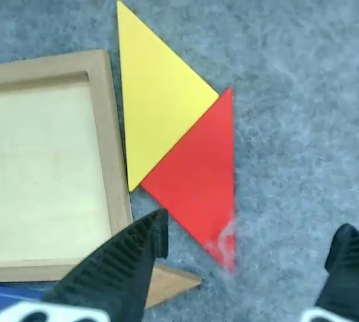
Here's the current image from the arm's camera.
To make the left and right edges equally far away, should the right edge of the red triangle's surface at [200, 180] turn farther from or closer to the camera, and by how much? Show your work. Normal (right, down, forward): (-0.15, 0.11, -0.98)
Result: turn it 5° farther from the camera
